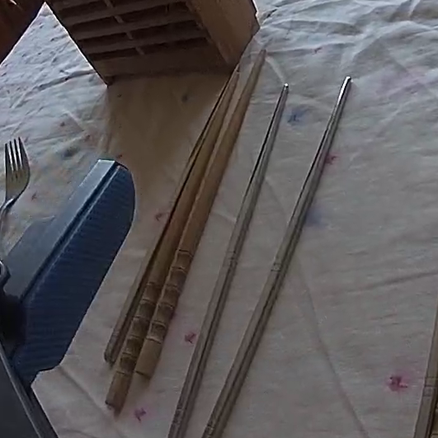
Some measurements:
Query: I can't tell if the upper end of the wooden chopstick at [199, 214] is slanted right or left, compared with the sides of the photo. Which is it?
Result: right
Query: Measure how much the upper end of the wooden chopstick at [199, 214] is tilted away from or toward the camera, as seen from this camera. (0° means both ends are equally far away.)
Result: 31 deg away from the camera
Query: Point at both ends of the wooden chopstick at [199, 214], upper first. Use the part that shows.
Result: [263, 50] and [140, 377]
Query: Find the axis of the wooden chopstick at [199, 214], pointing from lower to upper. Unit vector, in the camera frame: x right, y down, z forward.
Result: [0.30, -0.84, 0.46]
